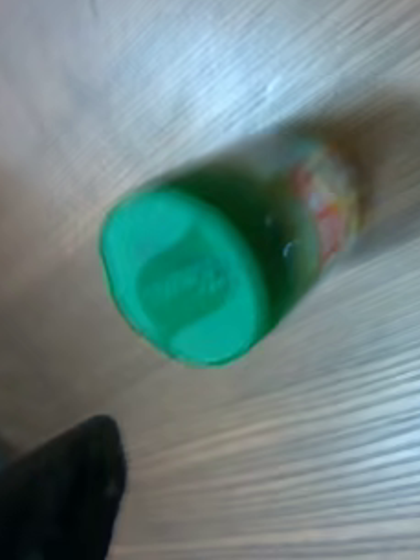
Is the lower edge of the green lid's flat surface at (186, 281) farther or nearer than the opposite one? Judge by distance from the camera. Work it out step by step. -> Normal (right, down, forward): x=-0.57, y=0.44, z=-0.69
Result: Farther.
